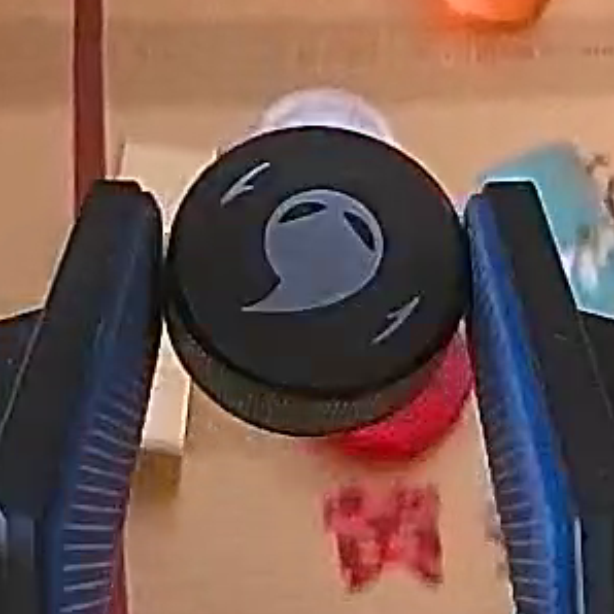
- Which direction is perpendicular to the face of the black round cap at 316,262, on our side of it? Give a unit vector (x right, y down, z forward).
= x=0.00, y=-0.30, z=-0.95
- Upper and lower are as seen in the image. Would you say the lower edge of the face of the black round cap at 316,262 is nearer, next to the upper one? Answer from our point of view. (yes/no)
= Yes.
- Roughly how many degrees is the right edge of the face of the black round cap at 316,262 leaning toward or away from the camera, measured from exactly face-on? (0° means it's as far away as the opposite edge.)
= Away by 1 degree.
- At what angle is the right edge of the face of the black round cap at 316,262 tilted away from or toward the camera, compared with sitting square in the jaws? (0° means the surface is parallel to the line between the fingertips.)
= 0 degrees.
